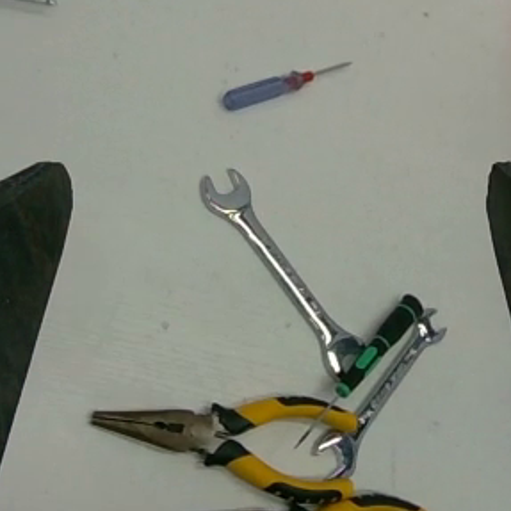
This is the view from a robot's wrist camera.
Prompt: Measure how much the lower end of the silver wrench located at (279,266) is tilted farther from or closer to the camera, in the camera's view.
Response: farther from the camera by 5 degrees

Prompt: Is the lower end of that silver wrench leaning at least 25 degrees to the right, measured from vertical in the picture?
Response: yes

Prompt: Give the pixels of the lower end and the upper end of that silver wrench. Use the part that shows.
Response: (352,365) and (210,172)

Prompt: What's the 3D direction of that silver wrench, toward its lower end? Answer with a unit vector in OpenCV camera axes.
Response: x=0.60, y=0.80, z=0.06

